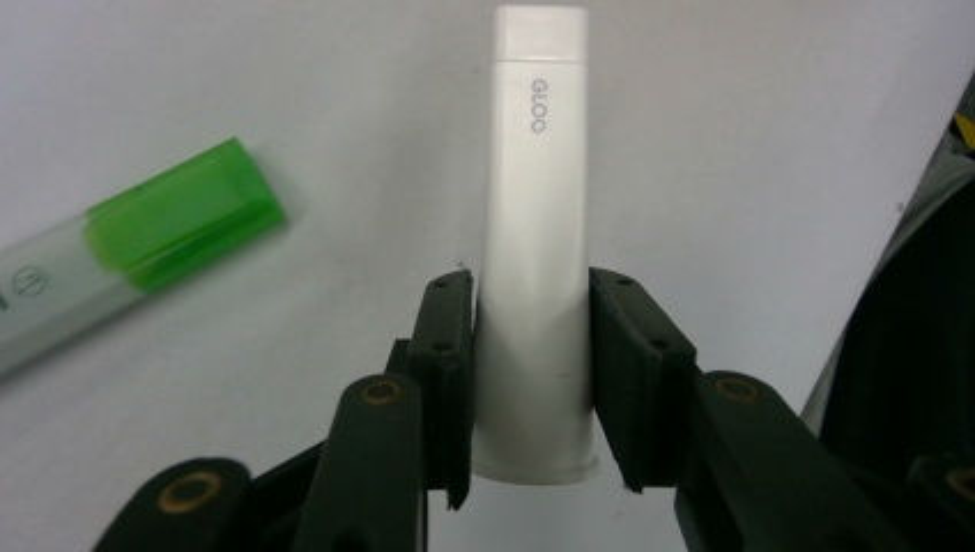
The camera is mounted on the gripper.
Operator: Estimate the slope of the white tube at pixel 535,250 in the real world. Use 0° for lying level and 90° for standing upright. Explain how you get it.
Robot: Ends: upper 533,6; lower 536,484
Axis, lower to upper (right, down, forward): x=0.00, y=-1.00, z=0.07
Up: x=0.15, y=-0.12, z=-0.98
Result: 3°
